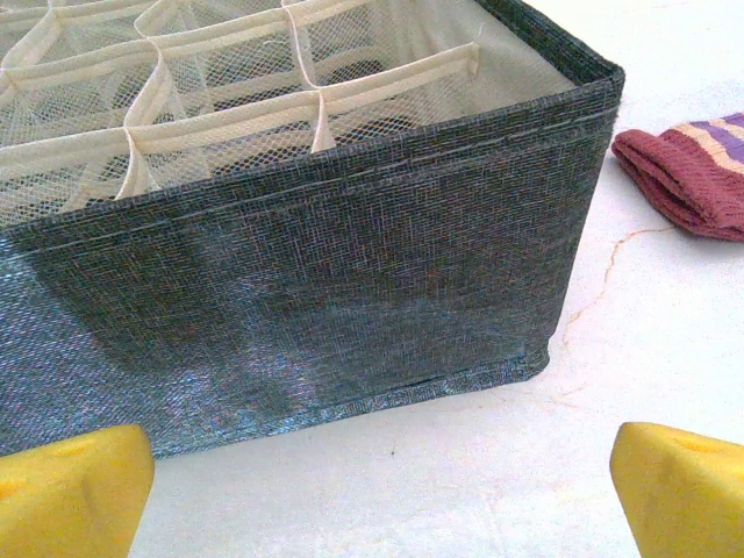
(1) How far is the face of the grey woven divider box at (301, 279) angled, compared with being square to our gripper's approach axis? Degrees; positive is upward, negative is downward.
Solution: -19
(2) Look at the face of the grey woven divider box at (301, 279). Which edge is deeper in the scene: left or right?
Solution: the right edge
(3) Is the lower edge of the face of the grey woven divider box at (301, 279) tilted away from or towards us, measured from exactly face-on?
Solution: away from us
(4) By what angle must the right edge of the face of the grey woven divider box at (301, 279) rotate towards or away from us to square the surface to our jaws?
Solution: turn it 12 degrees towards us
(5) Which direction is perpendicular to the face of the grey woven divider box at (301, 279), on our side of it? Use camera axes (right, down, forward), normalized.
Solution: [0.21, 0.69, -0.70]
